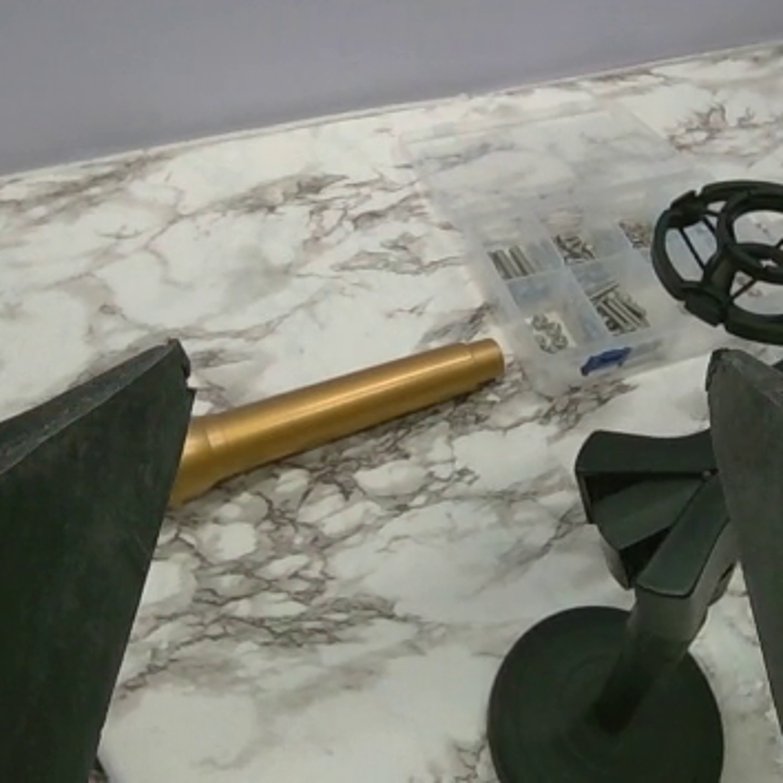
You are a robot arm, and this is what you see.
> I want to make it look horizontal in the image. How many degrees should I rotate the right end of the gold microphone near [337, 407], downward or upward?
Turn it down by 18 degrees.
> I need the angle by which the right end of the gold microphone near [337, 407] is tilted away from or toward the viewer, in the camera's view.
Away by 14 degrees.
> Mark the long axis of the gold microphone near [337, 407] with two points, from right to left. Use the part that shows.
[502, 353] and [160, 465]
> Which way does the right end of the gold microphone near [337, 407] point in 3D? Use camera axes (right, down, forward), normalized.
x=0.91, y=-0.29, z=0.29
